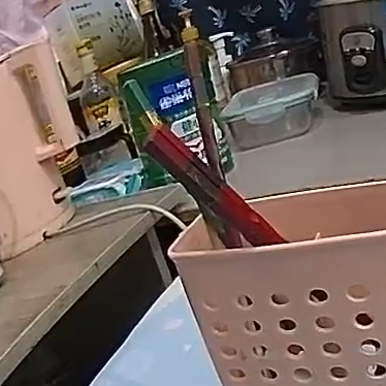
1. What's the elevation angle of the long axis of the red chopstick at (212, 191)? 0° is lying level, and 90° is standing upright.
61 degrees.
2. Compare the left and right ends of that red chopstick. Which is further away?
The right end.
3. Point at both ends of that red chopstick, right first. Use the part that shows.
(278, 249) and (148, 132)
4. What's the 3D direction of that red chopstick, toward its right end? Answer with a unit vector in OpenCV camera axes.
x=0.72, y=0.61, z=0.32
